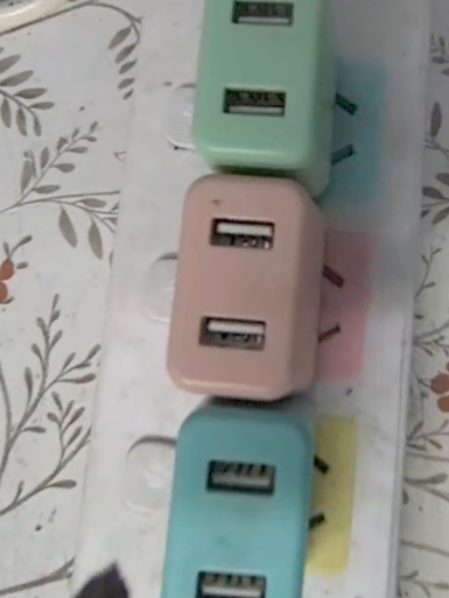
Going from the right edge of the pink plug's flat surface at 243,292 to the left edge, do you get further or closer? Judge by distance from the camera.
further
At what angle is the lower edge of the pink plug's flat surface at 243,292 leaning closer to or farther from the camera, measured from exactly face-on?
closer to the camera by 3°
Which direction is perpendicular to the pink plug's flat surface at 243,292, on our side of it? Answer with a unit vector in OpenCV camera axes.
[-0.18, -0.04, -0.98]
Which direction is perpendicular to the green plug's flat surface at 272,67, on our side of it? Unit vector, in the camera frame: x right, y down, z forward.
[-0.18, -0.05, -0.98]
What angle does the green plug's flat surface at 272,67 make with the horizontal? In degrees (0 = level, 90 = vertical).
1°
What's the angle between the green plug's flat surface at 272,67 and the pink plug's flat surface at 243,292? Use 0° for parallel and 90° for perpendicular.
1°
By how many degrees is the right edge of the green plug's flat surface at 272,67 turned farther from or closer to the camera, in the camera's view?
closer to the camera by 7°
